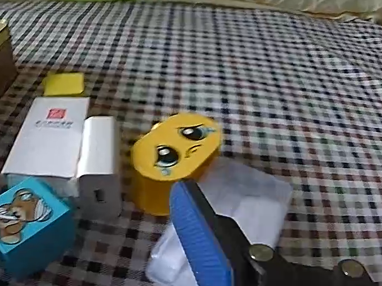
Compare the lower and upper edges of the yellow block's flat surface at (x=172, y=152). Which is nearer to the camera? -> The lower edge.
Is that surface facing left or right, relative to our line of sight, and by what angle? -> 8° right.
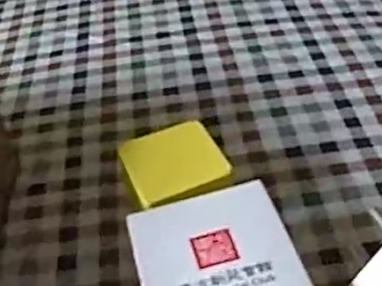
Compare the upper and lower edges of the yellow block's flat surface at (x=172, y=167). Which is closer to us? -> The lower edge.
